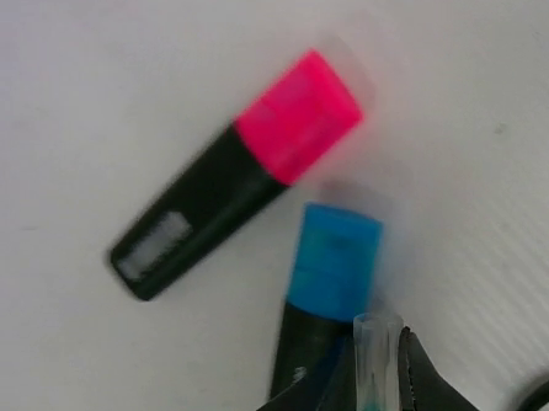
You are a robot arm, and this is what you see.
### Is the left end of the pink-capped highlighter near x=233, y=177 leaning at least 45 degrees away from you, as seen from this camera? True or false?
False

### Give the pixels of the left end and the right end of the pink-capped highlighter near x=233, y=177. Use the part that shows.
x=123, y=286 and x=338, y=73

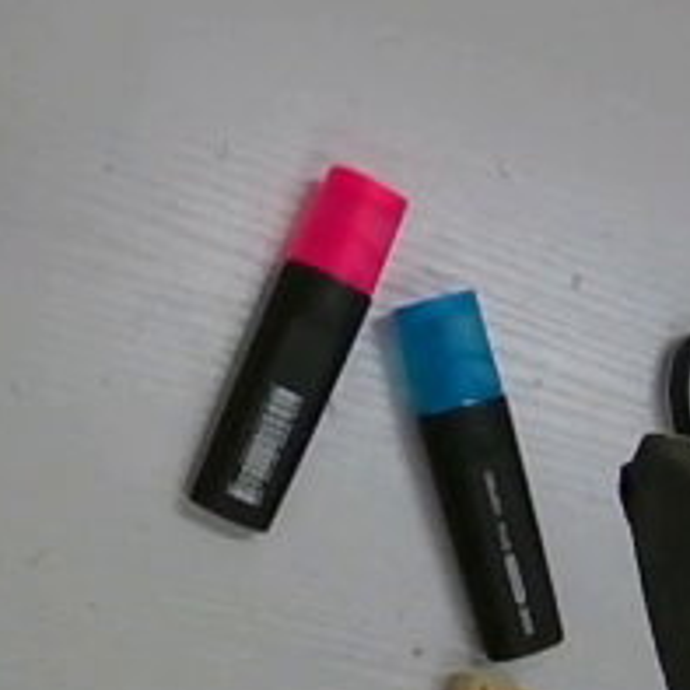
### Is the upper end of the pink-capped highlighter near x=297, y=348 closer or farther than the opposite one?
Farther

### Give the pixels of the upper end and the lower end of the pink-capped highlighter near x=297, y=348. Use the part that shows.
x=373, y=179 and x=221, y=517

